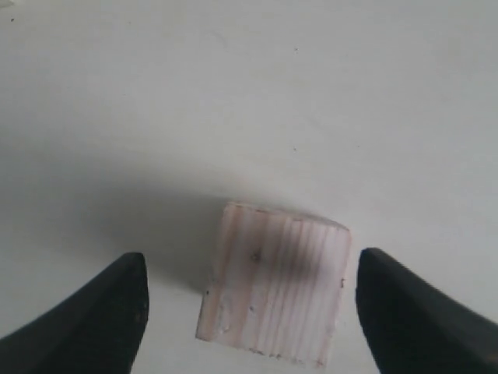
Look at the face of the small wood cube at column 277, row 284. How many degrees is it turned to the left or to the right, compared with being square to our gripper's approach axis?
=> Left by 7 degrees
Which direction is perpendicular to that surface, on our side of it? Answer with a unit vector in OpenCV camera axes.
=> (-0.09, -0.03, -1.00)
